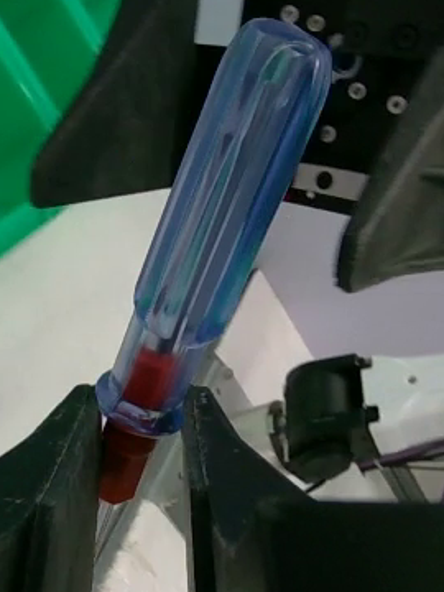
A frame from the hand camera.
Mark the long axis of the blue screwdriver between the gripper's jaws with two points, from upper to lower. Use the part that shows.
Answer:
(303,30) and (100,499)
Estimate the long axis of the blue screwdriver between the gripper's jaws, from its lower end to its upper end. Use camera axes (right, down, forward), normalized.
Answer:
[0.40, -0.90, -0.18]
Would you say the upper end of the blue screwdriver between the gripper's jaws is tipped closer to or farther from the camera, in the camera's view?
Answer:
closer
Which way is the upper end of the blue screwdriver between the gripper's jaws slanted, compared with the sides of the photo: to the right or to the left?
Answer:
right
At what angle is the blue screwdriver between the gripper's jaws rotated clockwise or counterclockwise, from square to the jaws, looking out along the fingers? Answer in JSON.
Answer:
{"direction": "CW", "degrees": 27}
